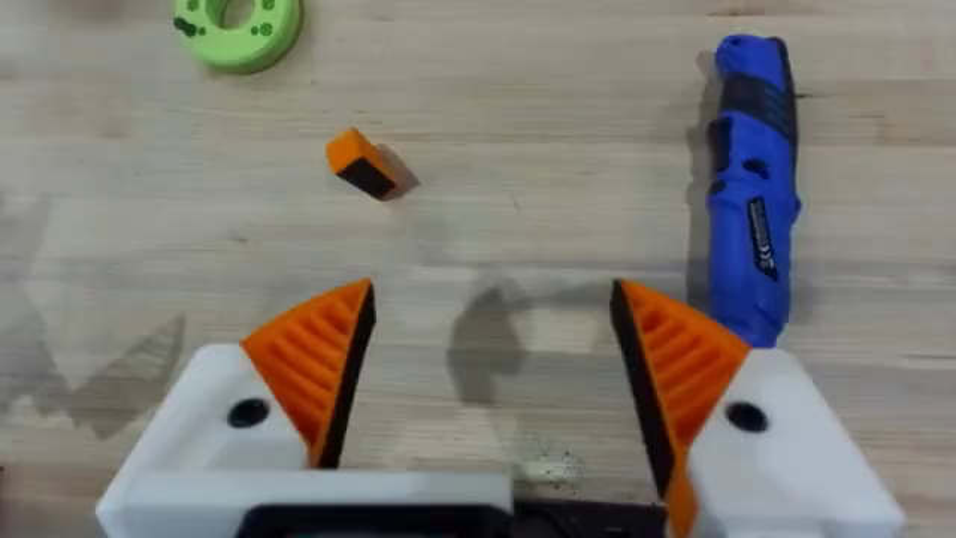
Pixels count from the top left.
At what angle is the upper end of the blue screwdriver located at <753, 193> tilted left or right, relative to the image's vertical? right by 3 deg
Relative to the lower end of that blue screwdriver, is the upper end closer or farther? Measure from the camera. farther
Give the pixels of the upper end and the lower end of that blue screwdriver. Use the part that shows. <760, 31> and <746, 345>
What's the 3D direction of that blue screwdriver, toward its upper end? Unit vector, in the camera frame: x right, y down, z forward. x=0.11, y=-0.99, z=0.10
